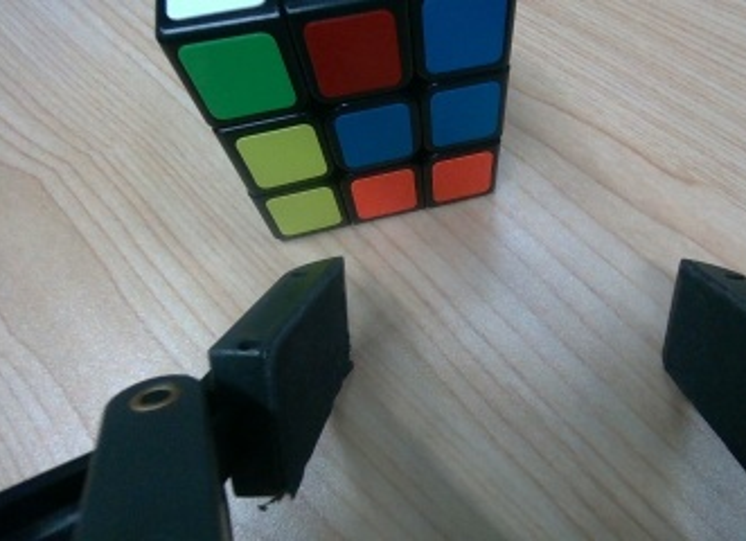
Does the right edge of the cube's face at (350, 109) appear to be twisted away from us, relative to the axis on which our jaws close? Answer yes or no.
yes
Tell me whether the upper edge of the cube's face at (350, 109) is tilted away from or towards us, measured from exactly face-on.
towards
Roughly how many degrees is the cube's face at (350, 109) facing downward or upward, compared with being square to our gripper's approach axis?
41° down
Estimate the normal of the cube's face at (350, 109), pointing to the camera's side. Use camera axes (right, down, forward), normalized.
x=0.20, y=0.82, z=-0.54
